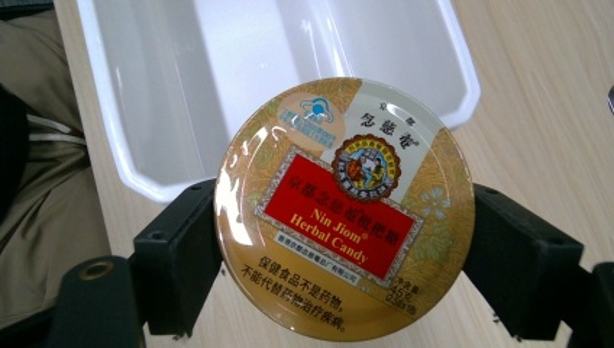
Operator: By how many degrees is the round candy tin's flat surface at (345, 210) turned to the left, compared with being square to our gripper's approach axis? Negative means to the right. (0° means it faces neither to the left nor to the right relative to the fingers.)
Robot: -2
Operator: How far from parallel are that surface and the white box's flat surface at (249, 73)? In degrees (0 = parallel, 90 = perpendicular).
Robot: 8 degrees
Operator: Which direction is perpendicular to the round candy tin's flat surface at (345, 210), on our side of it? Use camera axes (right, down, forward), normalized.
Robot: [0.04, -0.04, -1.00]
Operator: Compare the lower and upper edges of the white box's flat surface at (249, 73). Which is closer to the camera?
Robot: the lower edge
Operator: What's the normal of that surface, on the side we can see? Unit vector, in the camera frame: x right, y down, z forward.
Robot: [0.12, -0.16, -0.98]
